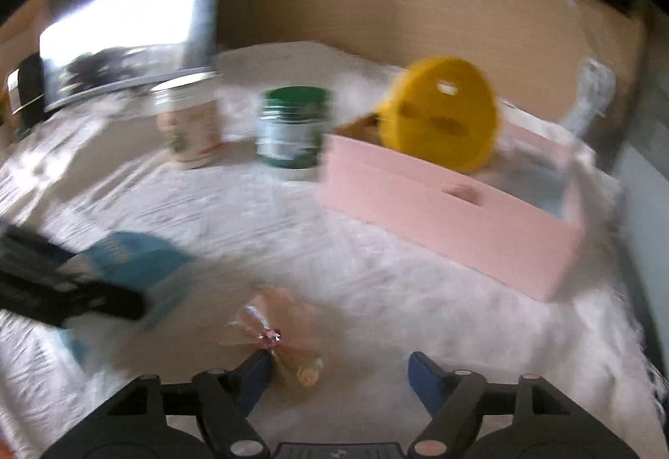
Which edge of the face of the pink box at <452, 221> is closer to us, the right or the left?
the right edge
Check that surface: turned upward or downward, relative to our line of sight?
downward
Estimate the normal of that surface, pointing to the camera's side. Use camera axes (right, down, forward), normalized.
x=-0.54, y=0.46, z=-0.71
